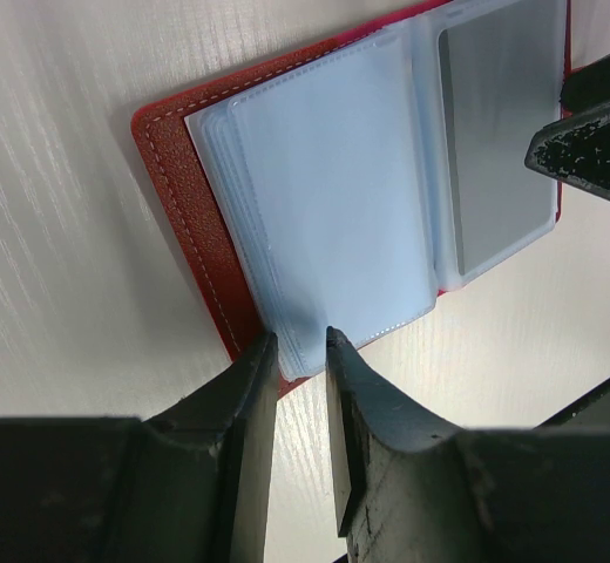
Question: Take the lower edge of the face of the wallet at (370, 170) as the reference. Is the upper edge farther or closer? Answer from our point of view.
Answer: Closer

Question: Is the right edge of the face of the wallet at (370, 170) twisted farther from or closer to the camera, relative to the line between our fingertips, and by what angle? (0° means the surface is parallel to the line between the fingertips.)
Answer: Farther from the camera by 28 deg

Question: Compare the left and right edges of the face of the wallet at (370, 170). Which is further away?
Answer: The right edge

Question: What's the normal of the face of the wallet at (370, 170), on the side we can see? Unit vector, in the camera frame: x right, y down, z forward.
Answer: x=0.47, y=0.37, z=-0.80

